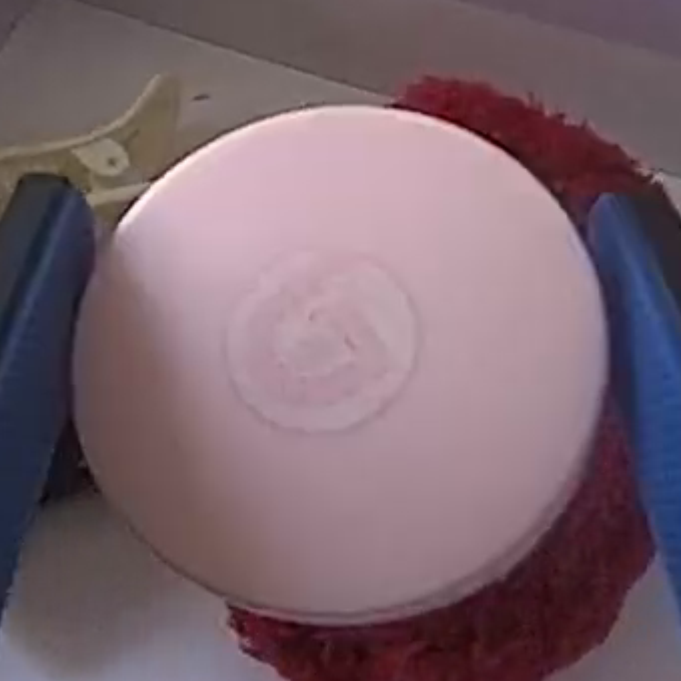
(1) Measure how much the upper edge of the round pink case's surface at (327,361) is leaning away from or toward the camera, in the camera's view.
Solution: 14° away from the camera
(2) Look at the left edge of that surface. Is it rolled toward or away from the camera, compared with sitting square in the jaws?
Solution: away from the camera
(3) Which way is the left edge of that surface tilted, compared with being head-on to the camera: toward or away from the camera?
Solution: away from the camera
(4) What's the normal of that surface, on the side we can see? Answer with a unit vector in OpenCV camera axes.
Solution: x=-0.15, y=-0.25, z=-0.96
